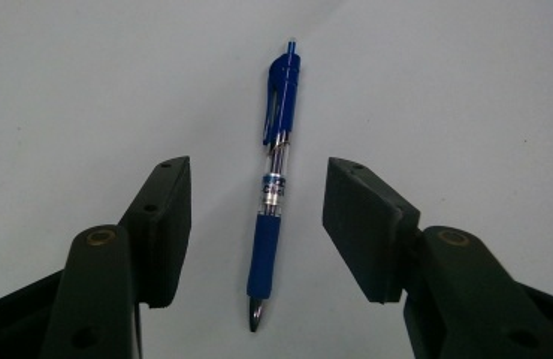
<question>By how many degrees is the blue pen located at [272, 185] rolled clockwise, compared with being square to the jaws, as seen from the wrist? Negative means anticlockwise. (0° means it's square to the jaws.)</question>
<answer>9</answer>
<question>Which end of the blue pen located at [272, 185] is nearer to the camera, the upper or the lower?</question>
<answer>The lower end</answer>
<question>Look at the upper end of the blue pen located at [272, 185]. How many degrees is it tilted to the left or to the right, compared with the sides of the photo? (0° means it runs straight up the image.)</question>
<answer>To the right by 7 deg</answer>
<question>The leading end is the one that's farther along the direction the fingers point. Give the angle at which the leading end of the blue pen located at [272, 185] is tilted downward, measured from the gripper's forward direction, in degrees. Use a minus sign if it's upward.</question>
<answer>-62</answer>
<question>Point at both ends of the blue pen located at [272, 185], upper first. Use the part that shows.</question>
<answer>[290, 39] and [254, 331]</answer>
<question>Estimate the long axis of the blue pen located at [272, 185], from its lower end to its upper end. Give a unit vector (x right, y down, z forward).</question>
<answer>(0.12, -0.98, 0.19)</answer>
